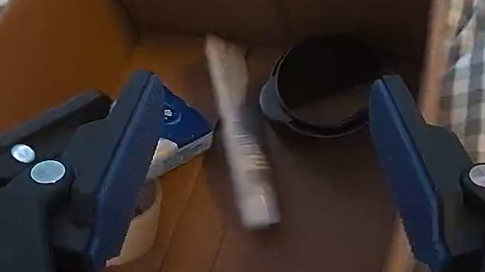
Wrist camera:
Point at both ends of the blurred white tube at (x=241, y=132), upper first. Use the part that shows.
(x=220, y=33) and (x=263, y=229)

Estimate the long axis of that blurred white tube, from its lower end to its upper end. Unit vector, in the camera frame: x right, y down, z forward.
[-0.18, -0.87, 0.45]

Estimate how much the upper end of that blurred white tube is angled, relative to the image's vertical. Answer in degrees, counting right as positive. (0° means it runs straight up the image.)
-12

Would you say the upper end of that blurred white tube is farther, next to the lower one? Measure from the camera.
yes

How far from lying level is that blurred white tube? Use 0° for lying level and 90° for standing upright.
2 deg

